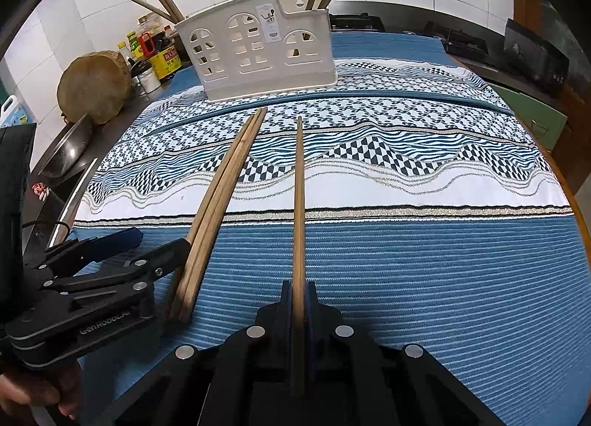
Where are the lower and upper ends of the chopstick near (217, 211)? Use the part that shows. (182, 321) and (264, 106)
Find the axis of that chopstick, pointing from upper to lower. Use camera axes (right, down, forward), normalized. [-0.16, 0.83, -0.53]
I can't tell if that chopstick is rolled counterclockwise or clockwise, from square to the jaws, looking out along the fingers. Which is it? clockwise
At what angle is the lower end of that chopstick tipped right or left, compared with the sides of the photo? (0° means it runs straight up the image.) left by 21 degrees
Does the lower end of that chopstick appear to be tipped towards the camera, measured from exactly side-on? yes
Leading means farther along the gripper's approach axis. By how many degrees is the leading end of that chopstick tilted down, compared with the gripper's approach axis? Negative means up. -47
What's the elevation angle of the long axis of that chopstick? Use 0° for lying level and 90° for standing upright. 1 degree
